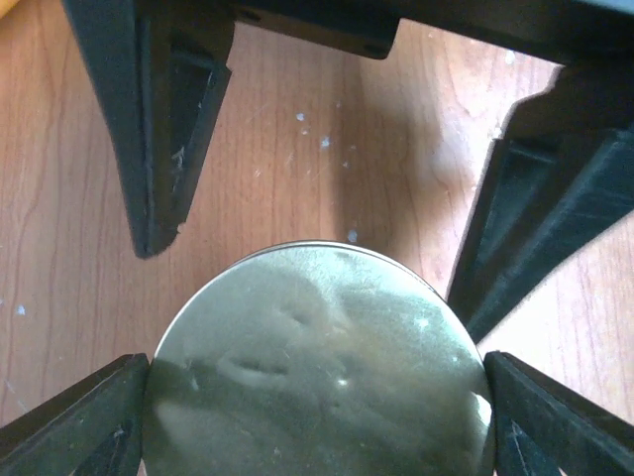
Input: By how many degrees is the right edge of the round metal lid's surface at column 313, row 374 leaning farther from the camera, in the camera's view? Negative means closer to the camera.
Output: -2
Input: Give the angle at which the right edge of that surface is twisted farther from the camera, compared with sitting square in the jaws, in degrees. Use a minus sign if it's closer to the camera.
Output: -2
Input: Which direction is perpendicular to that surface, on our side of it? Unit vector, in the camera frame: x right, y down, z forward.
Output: (-0.03, -0.10, -0.99)
